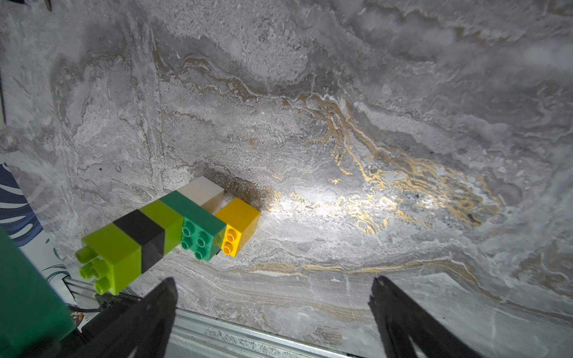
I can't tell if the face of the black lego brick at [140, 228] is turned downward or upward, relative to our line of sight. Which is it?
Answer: Upward.
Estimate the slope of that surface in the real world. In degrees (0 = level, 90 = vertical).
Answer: 89°.
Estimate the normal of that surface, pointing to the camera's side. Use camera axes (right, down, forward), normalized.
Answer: x=0.35, y=-0.81, z=-0.47
